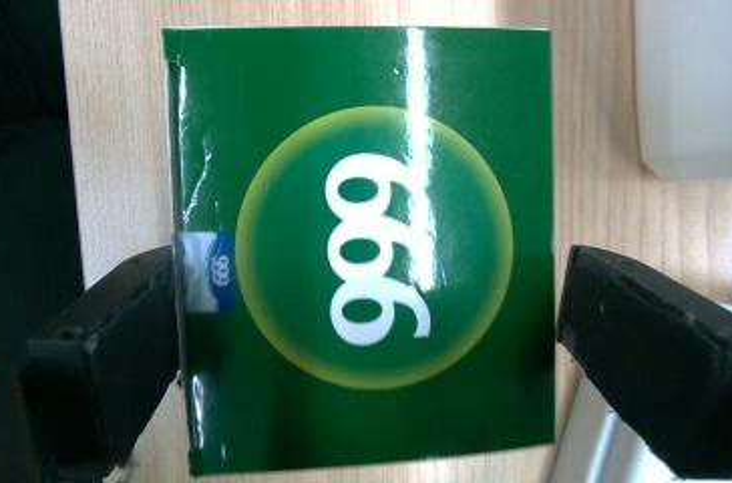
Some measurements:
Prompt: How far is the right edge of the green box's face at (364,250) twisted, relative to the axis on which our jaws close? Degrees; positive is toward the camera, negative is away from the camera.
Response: -3

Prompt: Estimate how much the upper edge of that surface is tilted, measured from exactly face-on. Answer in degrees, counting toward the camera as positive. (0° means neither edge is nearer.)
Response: 4

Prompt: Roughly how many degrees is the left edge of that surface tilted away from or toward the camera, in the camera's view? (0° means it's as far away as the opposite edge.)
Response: 7 deg toward

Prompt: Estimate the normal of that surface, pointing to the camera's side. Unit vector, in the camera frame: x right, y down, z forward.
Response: [0.13, 0.04, -0.99]

